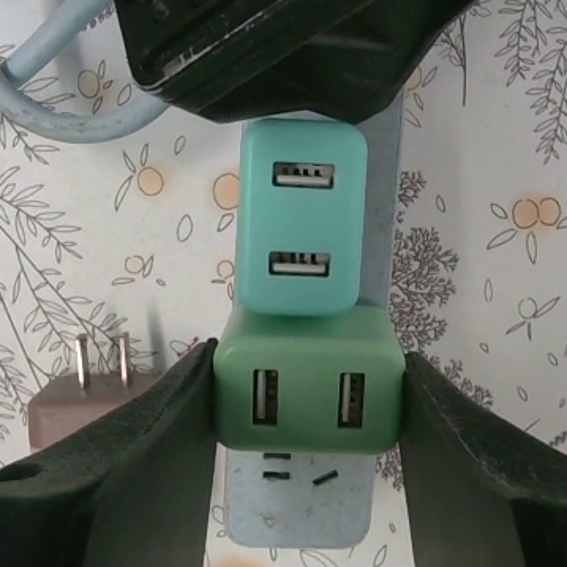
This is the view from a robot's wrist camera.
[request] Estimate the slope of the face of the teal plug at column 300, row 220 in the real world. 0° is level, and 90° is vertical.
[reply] 3 degrees
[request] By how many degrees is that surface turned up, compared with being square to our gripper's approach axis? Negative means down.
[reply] 44
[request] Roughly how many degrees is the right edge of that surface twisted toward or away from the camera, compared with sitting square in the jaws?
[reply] Away from the camera by 4 degrees
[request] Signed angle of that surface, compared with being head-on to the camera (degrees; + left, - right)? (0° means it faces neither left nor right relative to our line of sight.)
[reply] -3
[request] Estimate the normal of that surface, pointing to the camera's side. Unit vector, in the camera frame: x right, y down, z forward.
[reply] [0.02, 0.10, -1.00]
